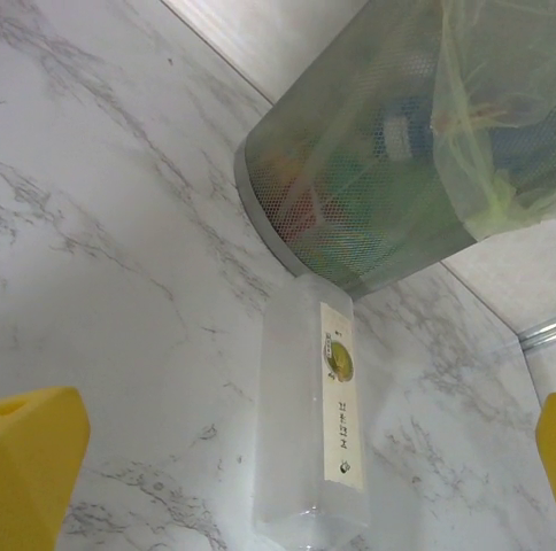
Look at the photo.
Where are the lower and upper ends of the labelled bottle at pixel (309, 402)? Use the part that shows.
(314, 550) and (304, 274)

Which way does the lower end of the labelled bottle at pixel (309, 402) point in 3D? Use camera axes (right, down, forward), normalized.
x=-0.01, y=0.77, z=-0.64

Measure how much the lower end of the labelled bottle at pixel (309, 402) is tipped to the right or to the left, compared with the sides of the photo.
2 deg right

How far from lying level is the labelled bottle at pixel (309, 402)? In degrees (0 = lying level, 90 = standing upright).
0 deg

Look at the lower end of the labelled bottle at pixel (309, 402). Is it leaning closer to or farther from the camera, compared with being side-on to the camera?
closer

